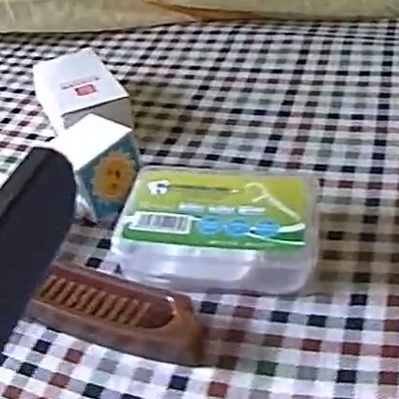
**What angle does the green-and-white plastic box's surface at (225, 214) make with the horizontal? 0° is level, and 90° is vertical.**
4 deg.

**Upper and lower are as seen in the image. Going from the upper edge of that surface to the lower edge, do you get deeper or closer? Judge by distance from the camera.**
Closer.

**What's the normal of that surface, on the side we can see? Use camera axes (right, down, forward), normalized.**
x=-0.09, y=-0.73, z=-0.68

